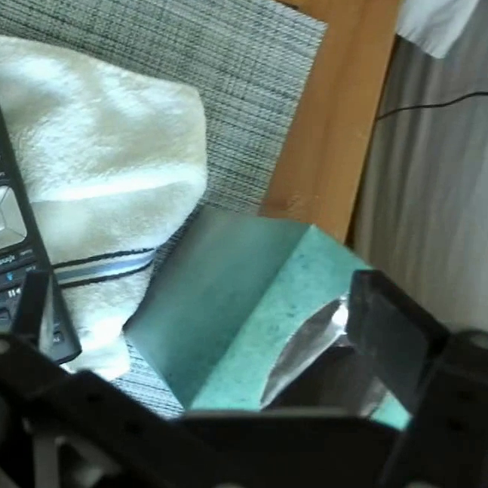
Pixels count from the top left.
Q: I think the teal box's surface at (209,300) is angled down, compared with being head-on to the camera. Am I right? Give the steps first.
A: Normal (right, down, forward): (-0.76, -0.42, -0.50)
Result: No
